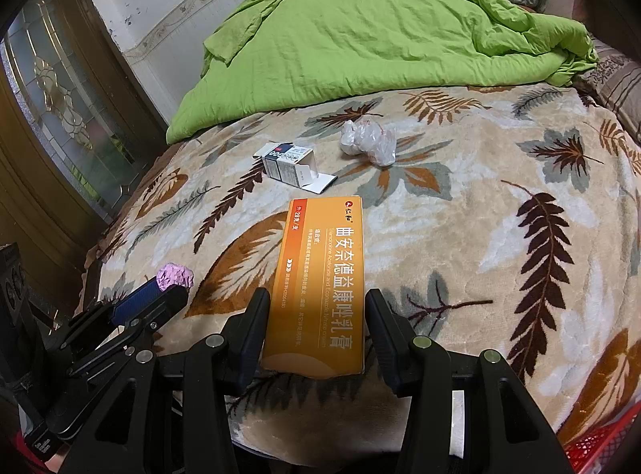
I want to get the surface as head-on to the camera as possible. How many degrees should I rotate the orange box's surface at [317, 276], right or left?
Turn it 7 deg right
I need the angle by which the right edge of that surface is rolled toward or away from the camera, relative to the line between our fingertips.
7 deg toward the camera
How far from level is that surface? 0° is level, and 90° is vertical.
14 deg
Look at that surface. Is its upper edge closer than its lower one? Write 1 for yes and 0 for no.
0
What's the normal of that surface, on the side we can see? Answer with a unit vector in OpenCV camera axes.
x=-0.11, y=-0.57, z=-0.81
